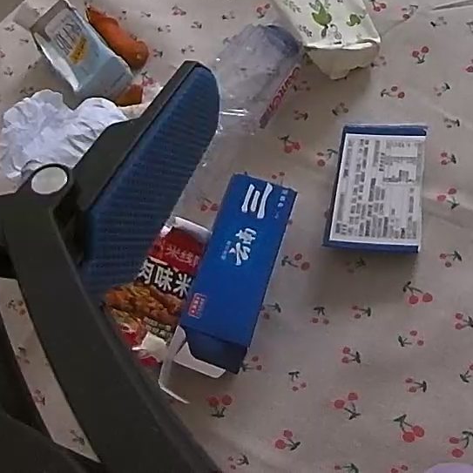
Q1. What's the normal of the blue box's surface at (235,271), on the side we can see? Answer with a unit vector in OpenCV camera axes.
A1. (-0.28, -0.39, -0.88)

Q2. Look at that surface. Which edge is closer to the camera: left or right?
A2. Right.

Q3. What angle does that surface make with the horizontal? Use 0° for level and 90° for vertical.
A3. 3°.

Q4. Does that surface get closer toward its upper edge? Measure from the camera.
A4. No.

